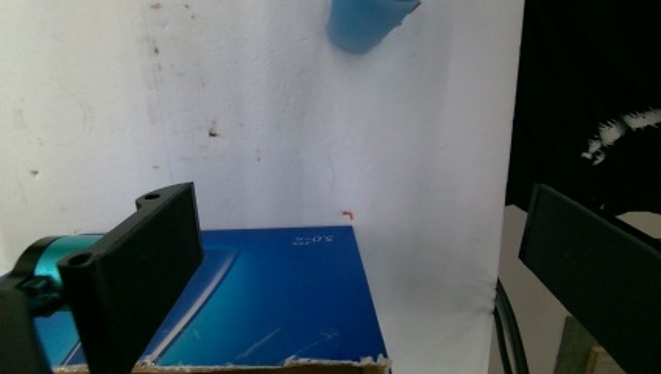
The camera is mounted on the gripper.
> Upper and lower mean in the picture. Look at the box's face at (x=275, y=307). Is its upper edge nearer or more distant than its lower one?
more distant
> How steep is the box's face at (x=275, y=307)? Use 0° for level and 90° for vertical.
89°
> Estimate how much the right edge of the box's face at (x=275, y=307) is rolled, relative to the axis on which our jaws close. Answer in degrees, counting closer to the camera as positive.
0
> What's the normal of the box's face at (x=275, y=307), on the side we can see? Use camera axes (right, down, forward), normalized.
(-0.01, -0.97, -0.25)
